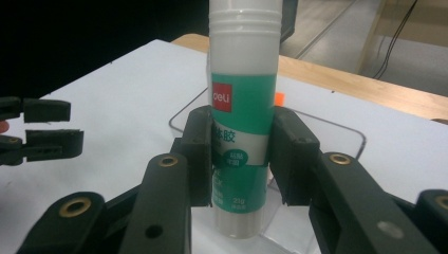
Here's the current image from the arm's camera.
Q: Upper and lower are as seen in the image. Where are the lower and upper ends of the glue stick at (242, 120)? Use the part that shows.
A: (236, 237) and (248, 0)
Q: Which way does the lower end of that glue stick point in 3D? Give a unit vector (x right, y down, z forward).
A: (-0.03, 0.96, 0.27)
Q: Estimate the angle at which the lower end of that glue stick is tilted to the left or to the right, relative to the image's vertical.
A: left by 3°
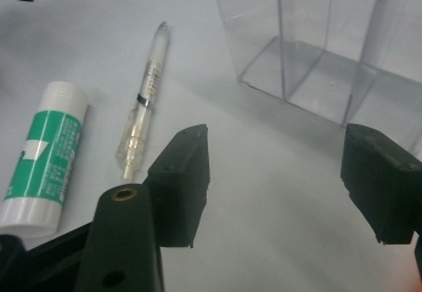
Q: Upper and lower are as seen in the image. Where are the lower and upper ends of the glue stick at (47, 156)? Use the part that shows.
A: (25, 238) and (66, 82)
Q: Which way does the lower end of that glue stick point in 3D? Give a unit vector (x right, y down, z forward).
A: (0.08, 0.85, -0.52)
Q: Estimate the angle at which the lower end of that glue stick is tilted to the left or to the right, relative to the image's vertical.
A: left by 15°
